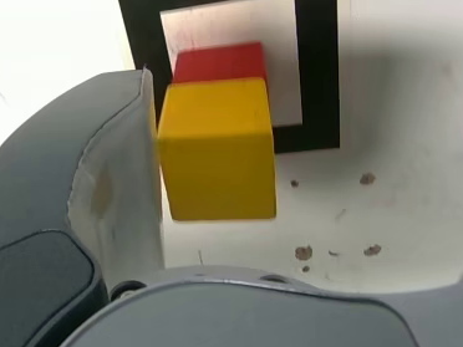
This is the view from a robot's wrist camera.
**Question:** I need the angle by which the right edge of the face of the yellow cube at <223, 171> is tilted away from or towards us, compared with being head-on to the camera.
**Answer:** towards by 1°

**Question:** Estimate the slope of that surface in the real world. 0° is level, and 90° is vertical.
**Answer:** 4°

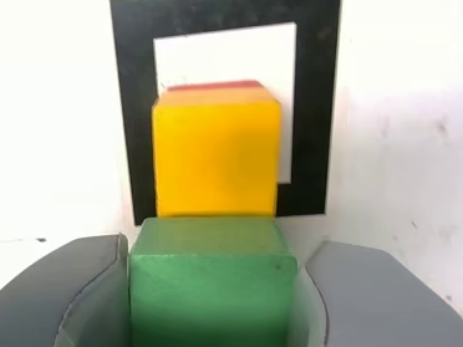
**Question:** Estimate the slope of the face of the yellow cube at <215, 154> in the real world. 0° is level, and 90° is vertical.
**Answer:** 13°

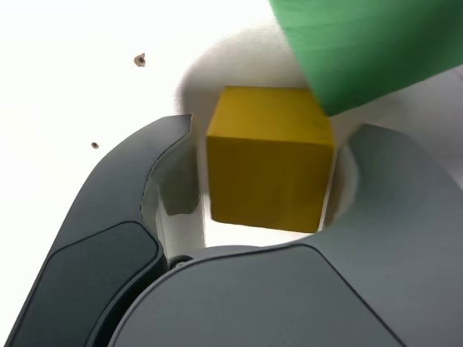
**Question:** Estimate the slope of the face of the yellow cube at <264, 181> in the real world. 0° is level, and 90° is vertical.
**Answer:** 6°

